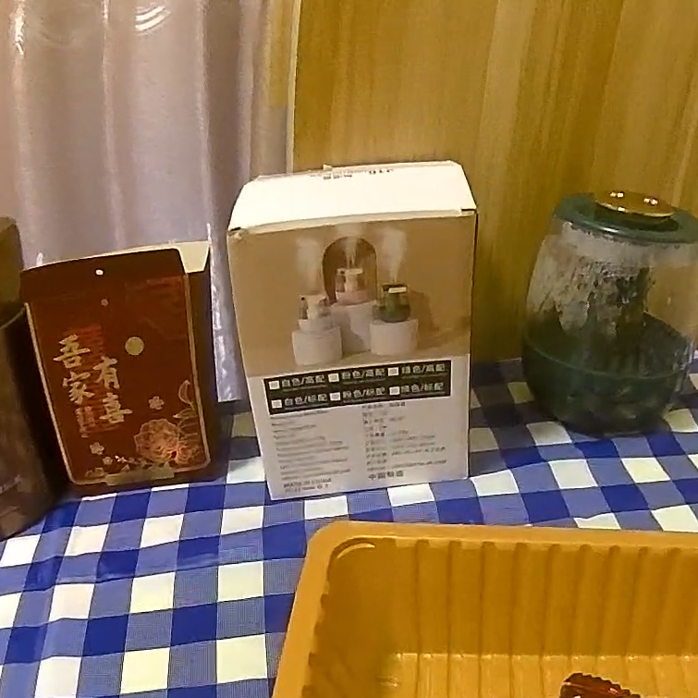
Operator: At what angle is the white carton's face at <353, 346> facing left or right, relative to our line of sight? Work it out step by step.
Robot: Normal (right, down, forward): [0.00, 0.45, -0.89]
Result: 0 degrees
